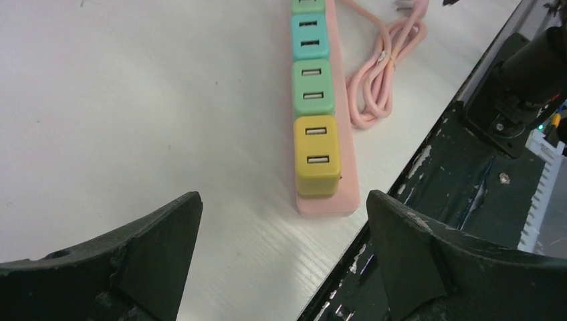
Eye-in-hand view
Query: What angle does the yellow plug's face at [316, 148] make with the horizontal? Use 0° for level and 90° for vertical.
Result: 17°
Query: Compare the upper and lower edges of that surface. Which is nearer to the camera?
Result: lower
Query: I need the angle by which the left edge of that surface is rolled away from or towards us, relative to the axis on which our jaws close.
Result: away by 3°
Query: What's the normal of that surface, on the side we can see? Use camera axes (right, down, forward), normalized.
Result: [-0.07, -0.38, -0.92]
